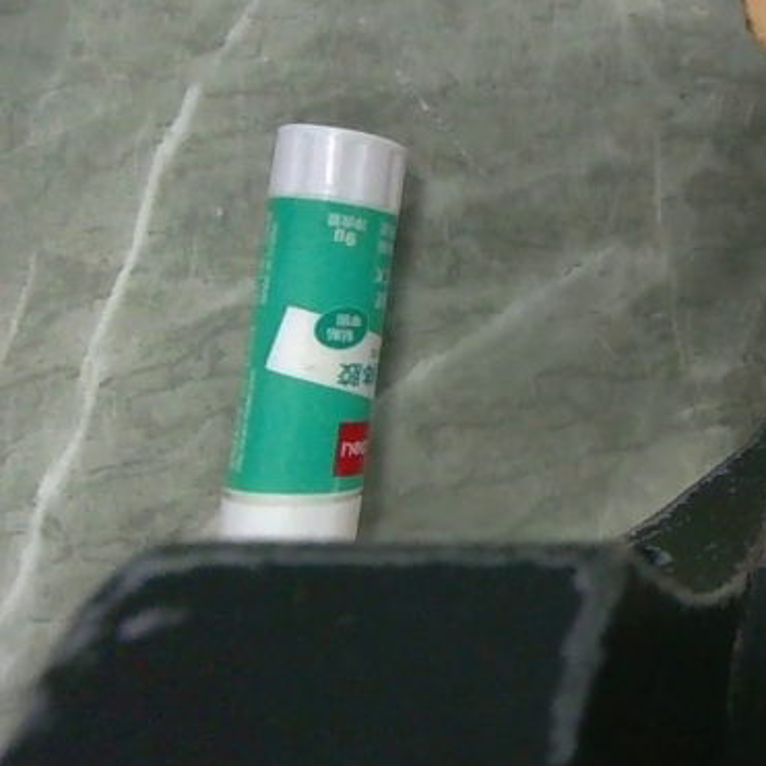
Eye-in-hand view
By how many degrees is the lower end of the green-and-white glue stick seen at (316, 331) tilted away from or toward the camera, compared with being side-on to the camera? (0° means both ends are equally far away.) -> 0°
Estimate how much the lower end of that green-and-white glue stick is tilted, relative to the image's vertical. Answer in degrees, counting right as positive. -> -7
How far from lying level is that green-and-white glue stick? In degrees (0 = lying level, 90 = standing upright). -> 0°
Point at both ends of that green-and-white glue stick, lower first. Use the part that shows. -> (291, 542) and (342, 129)
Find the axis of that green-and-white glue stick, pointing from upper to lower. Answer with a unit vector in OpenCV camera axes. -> (-0.08, 1.00, 0.05)
